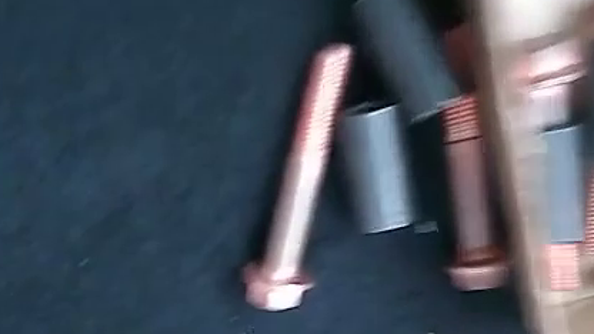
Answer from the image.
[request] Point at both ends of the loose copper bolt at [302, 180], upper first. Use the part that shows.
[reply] [338, 41] and [268, 311]
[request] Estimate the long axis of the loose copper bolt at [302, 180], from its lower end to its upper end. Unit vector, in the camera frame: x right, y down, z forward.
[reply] [0.25, -0.96, -0.16]
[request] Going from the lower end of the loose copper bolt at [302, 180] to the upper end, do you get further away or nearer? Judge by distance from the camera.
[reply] Nearer.
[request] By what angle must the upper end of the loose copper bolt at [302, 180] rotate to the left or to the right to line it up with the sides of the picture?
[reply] Turn it 14° left.
